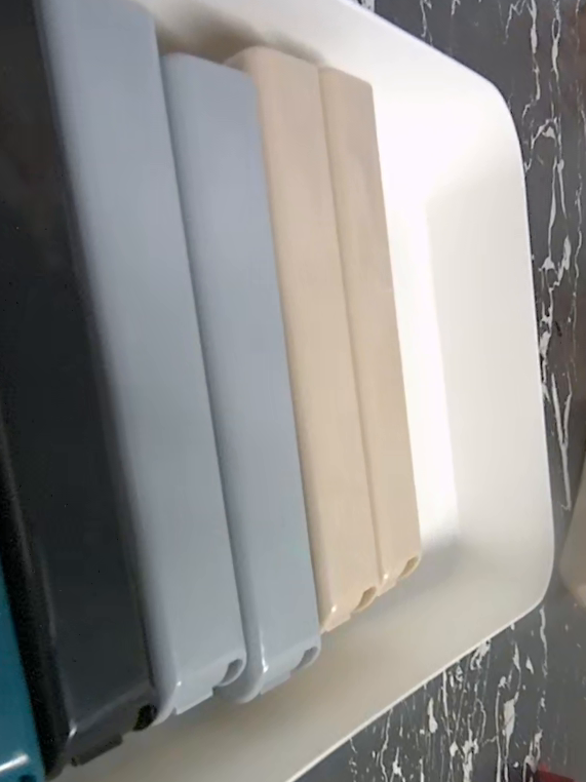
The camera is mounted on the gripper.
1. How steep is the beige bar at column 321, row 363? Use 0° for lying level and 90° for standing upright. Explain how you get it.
Ends: lower column 349, row 628; upper column 287, row 41
Axis, upper to lower (right, down, forward): x=0.12, y=0.99, z=0.00
Up: x=0.75, y=-0.15, z=-0.64
Result: 3 degrees
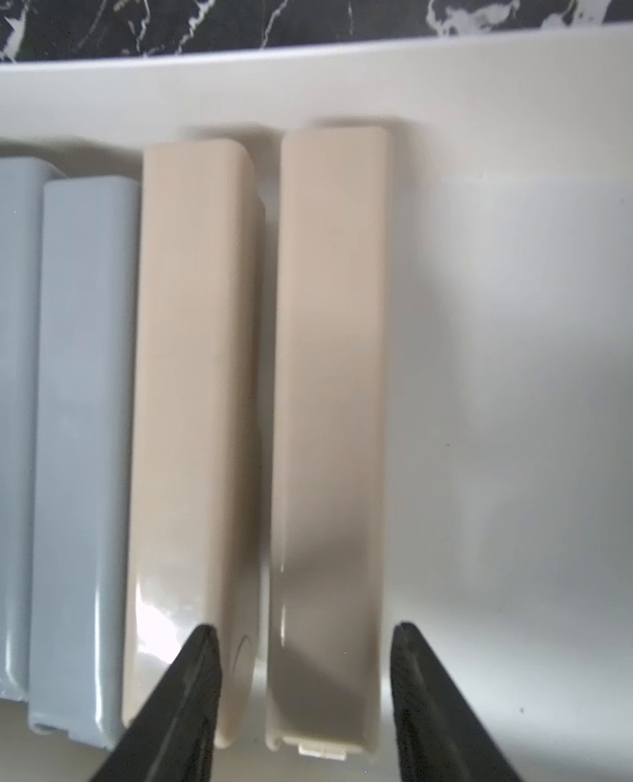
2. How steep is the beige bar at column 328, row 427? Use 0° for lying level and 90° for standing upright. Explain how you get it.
Ends: lower column 326, row 757; upper column 329, row 127
Axis, upper to lower (right, down, forward): x=-0.01, y=1.00, z=-0.04
Up: x=-0.15, y=-0.03, z=-0.99
Result: 1 degree
